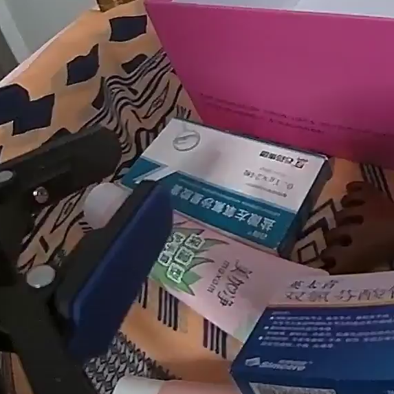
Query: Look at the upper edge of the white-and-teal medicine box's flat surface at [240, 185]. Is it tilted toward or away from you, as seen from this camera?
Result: away
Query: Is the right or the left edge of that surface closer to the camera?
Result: right
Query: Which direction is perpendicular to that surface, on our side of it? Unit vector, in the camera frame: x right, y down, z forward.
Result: (-0.35, -0.57, -0.74)
